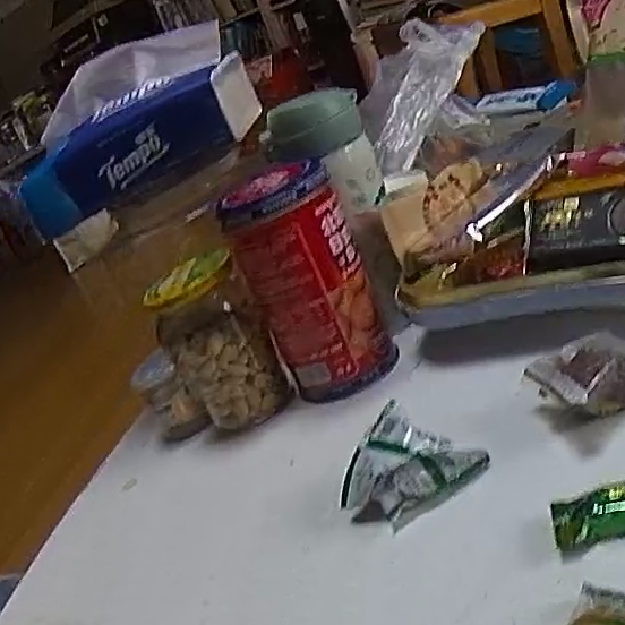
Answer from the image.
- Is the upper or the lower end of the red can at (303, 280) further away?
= the lower end
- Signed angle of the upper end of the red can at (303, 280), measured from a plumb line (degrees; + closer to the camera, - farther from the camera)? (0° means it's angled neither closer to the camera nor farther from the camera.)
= 0
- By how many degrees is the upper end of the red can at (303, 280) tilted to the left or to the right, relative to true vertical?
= to the right by 3°
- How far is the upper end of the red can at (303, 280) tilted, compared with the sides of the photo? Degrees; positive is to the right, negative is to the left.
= -20
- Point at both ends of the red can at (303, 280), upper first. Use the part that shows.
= (262, 166) and (347, 395)
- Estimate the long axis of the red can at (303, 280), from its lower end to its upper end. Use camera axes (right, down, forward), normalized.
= (-0.35, -0.86, -0.36)
